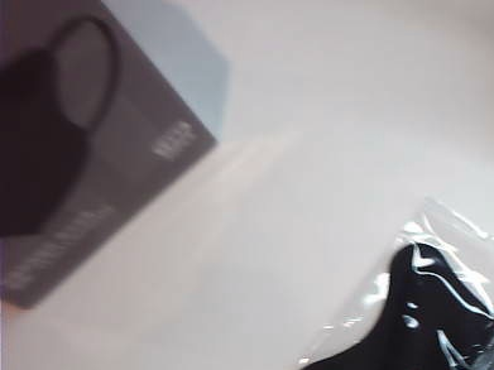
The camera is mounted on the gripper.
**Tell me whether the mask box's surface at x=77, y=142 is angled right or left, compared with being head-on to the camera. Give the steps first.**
Normal (right, down, forward): x=0.54, y=0.56, z=-0.63
Result: Right

